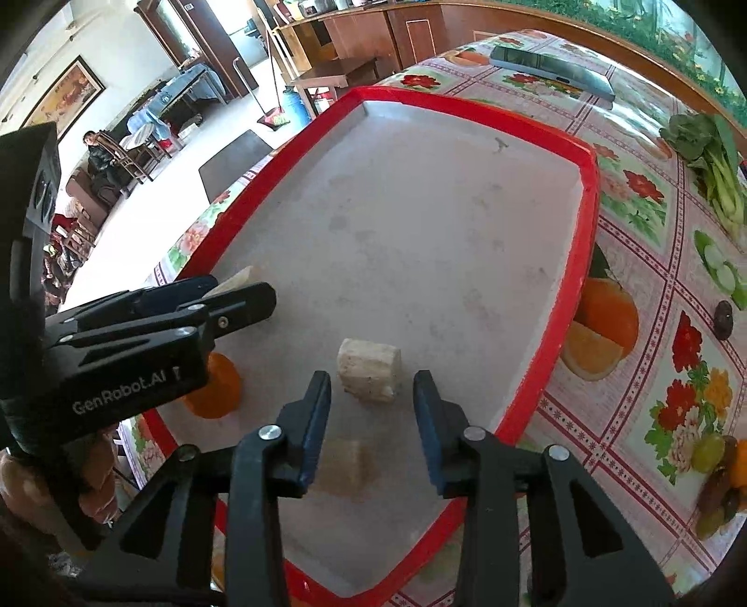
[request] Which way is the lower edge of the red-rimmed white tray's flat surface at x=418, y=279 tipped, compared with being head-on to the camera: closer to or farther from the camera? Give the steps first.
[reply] Normal (right, down, forward): x=-0.22, y=-0.38, z=-0.90
Result: Closer to the camera.
